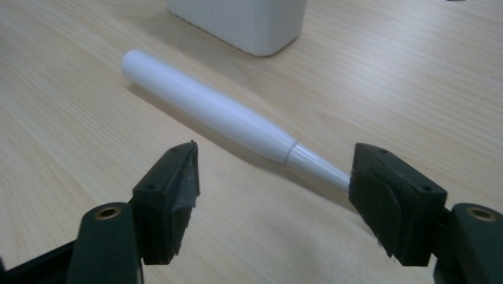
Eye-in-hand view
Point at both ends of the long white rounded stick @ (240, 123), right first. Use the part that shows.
(350, 184) and (123, 59)

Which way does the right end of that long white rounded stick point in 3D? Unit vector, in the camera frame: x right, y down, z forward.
[0.83, 0.47, -0.28]

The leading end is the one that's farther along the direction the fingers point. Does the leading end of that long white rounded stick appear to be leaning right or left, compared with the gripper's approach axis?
Left.

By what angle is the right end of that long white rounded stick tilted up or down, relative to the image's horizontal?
Down by 29 deg.

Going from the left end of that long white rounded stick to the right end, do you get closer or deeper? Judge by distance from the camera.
Closer.

